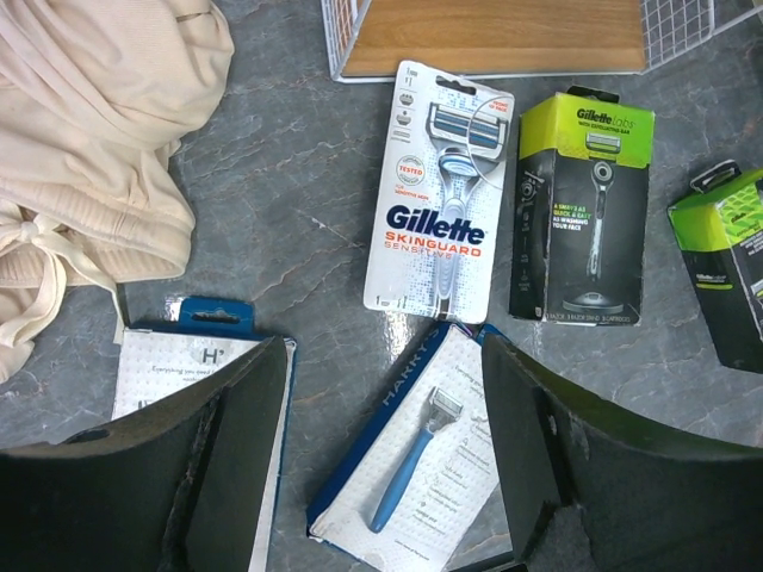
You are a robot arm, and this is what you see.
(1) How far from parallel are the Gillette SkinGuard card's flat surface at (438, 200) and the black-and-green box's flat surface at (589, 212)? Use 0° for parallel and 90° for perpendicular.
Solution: 2 deg
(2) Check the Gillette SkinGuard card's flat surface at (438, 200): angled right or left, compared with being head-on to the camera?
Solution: right
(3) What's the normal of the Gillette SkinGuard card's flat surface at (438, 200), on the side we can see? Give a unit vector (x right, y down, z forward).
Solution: (0.27, 0.00, -0.96)
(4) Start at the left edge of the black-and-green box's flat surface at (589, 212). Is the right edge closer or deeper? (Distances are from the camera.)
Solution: deeper
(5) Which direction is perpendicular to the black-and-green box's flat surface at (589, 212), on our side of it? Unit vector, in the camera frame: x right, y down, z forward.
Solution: (0.25, 0.03, -0.97)
